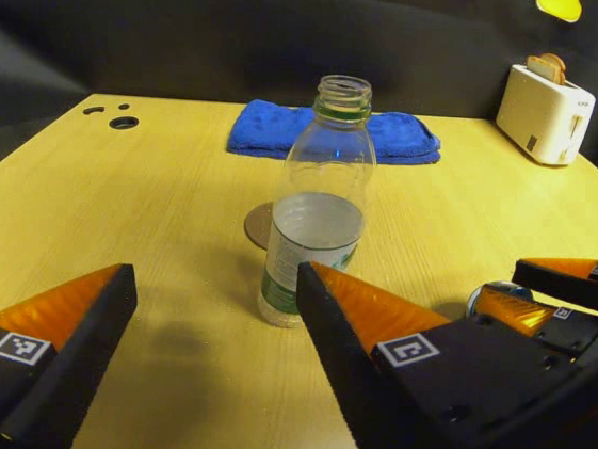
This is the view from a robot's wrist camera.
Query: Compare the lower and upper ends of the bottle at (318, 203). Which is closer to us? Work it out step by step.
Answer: Ends: lower (263, 321); upper (358, 79)
Axis, upper to lower (right, down, forward): (-0.25, 0.77, 0.59)
Result: upper
